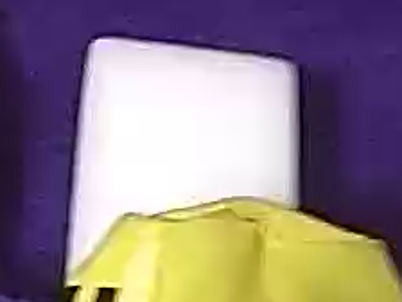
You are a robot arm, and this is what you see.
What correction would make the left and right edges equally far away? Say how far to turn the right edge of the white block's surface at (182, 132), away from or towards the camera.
Turn it towards the camera by 4 degrees
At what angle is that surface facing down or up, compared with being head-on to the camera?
Up by 33 degrees
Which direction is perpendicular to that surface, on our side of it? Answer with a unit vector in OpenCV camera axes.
(0.07, -0.53, -0.85)
